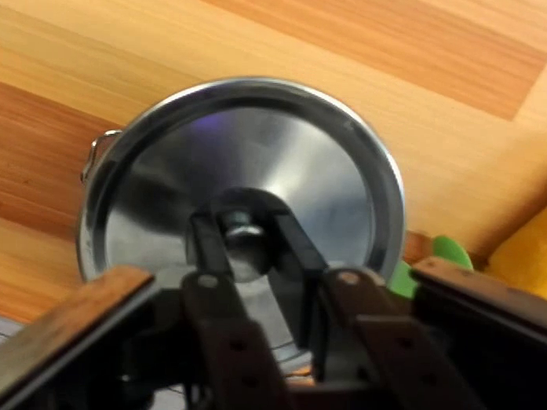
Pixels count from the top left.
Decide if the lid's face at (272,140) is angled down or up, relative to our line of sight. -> Down.
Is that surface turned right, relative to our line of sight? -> Yes.
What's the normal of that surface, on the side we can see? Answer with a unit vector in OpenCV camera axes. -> x=0.21, y=0.32, z=-0.93
